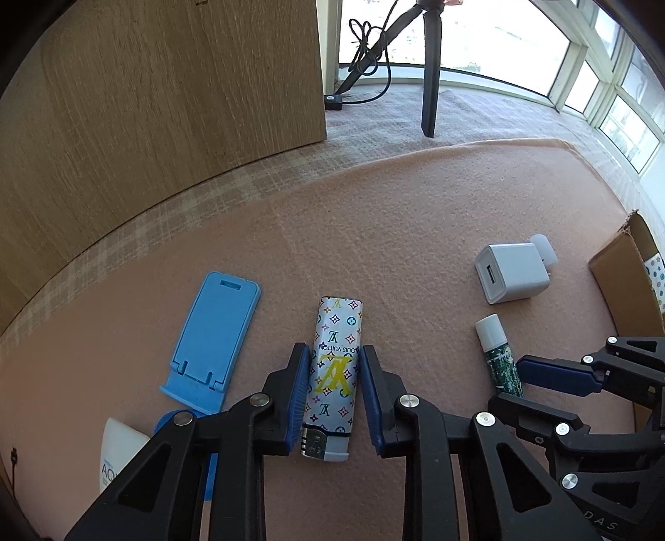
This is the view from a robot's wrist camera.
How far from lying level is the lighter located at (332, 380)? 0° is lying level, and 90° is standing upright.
1°.
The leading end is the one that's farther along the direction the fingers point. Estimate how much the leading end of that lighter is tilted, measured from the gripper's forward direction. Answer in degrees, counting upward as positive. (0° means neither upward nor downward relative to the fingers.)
49
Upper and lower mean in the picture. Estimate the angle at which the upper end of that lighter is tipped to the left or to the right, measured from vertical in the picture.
To the right by 6°.
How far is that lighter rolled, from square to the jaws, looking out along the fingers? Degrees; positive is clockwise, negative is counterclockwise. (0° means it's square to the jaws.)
8
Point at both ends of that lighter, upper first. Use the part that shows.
(341, 298) and (323, 461)
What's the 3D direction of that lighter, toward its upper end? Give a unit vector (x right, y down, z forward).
(0.11, -0.87, 0.47)
